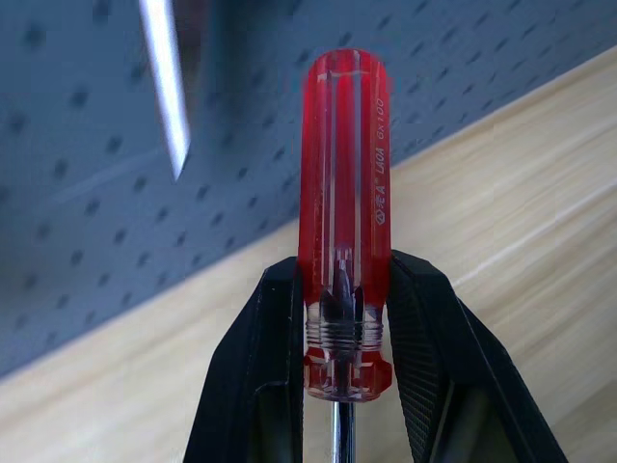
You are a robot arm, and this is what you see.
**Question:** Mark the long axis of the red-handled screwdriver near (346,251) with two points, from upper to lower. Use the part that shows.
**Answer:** (346,50) and (344,462)

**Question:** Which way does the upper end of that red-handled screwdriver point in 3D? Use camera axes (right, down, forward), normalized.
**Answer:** x=0.02, y=-0.99, z=0.10

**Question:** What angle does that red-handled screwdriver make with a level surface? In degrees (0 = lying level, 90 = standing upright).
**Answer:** 27°

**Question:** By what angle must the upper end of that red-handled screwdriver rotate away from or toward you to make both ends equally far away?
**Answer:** turn it 4° toward me

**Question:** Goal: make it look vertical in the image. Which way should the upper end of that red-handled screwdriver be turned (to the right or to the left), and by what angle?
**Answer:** 0°

